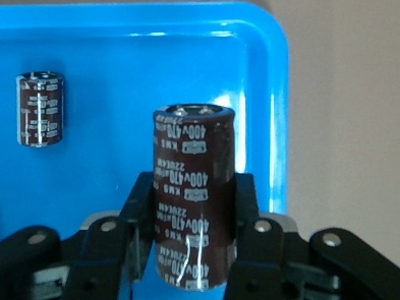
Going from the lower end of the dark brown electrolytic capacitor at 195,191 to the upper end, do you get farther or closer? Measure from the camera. Closer.
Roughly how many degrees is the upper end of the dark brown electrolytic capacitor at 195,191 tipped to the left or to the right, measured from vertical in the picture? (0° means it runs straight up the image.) 1° left.
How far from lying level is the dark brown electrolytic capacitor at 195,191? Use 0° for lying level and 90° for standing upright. 9°.
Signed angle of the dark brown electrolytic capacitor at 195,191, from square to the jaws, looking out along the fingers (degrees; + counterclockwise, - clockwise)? 0
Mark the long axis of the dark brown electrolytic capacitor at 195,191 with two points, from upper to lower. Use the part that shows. 194,104 and 196,290
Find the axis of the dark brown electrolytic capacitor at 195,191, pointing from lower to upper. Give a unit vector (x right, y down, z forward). [-0.02, -0.97, -0.24]
